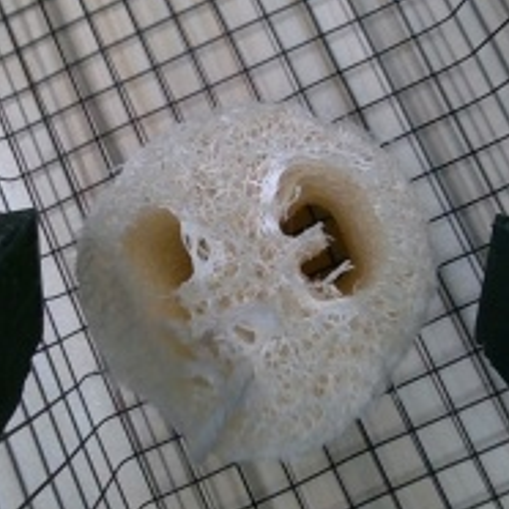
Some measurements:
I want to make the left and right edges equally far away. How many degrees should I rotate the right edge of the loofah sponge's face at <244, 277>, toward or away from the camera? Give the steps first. Normal (right, down, forward): [-0.02, -0.15, -0.99]
Result: turn it 2 degrees away from the camera
